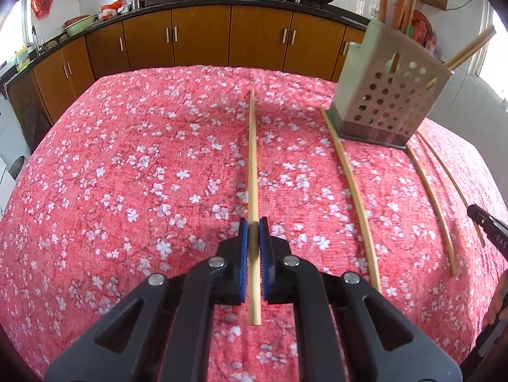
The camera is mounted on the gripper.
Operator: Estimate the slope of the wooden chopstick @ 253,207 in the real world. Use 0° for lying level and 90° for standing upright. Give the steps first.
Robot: Ends: upper 252,88; lower 254,325
Axis, lower to upper (right, down, forward): x=-0.01, y=-0.81, z=0.58
Up: x=0.10, y=-0.55, z=-0.83
Result: 2°.
